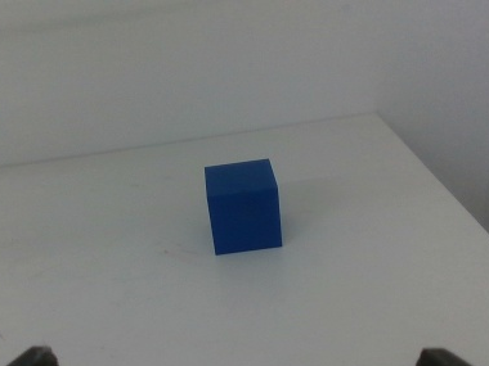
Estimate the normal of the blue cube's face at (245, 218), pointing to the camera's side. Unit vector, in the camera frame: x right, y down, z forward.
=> [0.11, 0.51, -0.85]
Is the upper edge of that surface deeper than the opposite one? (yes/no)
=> No.
